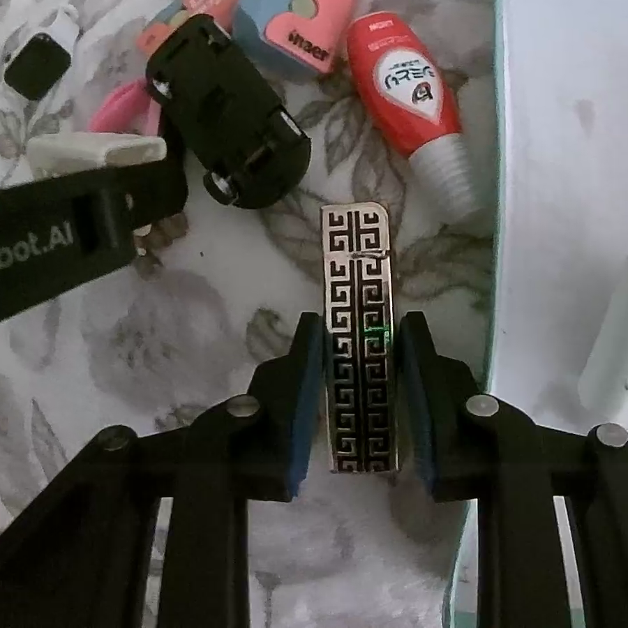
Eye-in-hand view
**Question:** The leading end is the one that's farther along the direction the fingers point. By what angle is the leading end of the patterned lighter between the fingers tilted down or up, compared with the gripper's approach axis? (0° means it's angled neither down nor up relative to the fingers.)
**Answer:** 57° up

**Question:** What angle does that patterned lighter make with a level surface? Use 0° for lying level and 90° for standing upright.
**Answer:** 4°

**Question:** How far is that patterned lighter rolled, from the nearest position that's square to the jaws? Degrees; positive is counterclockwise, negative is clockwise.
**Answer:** 1

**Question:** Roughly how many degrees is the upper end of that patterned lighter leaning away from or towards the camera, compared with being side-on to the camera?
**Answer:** 2° away from the camera

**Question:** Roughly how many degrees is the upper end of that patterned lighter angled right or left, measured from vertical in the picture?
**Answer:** 0°

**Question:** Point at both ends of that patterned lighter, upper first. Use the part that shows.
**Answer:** (358, 202) and (360, 472)

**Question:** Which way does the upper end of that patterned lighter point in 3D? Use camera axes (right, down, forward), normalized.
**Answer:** (0.02, -1.00, 0.09)

